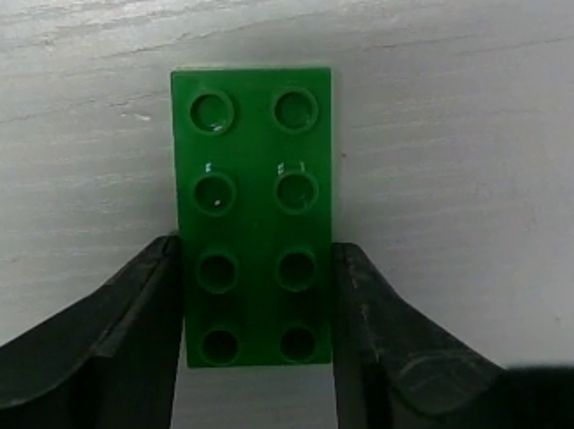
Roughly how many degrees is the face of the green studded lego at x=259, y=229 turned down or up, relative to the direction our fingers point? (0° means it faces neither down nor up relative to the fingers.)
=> up by 38 deg
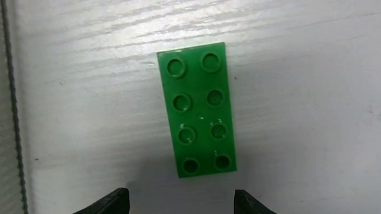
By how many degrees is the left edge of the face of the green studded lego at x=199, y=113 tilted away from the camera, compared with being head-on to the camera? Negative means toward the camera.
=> -3
